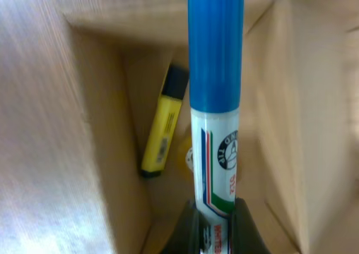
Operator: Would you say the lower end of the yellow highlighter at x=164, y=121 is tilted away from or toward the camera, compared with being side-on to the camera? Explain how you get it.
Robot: Ends: lower x=149, y=178; upper x=179, y=66
Axis, upper to lower (right, down, forward): x=-0.26, y=0.96, z=0.14
Result: away
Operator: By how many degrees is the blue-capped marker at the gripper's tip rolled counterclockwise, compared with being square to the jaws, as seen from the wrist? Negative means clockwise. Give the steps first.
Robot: Ends: upper x=215, y=0; lower x=214, y=253
Axis, lower to upper (right, down, forward): x=-0.04, y=-0.96, z=-0.27
Fingers: x=0.15, y=-0.42, z=0.90
Result: 0
